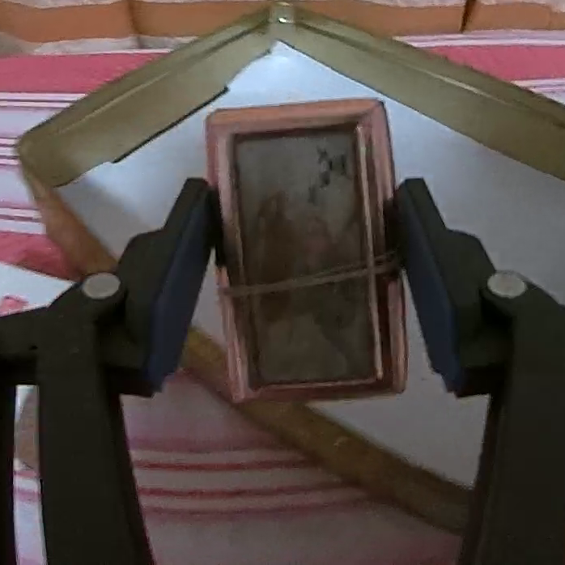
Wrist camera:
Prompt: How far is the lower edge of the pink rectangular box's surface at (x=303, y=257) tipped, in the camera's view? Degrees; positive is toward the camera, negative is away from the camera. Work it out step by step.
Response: Normal (right, down, forward): (-0.07, 0.07, -1.00)
Result: -1

